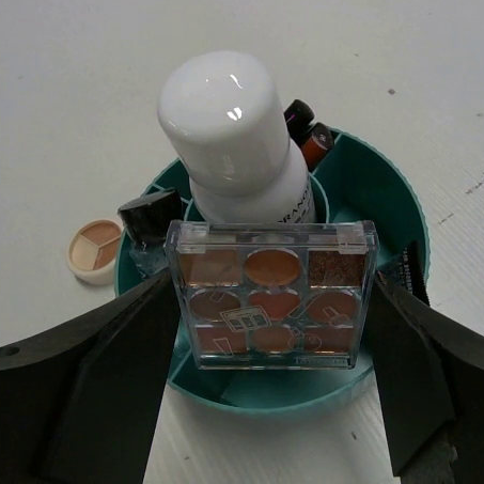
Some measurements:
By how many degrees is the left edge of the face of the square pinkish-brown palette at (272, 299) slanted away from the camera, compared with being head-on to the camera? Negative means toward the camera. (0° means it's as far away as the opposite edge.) 2
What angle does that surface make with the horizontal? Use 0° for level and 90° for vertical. 66 degrees
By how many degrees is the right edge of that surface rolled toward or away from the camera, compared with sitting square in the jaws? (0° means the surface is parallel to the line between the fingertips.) 1 degree away
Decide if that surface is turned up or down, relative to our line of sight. down
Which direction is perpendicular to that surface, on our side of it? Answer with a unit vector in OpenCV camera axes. (-0.09, 0.64, -0.77)
